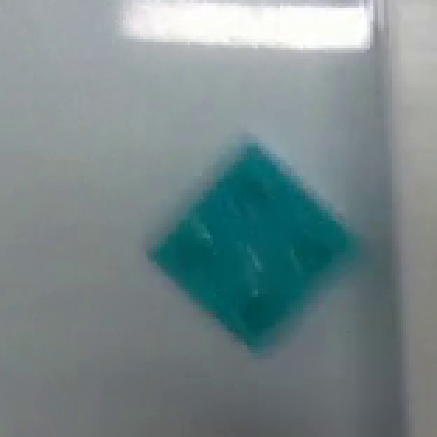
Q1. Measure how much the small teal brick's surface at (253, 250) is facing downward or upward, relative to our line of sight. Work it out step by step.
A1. Normal (right, down, forward): (-0.09, 0.01, -1.00)
Result: Down by 2 degrees

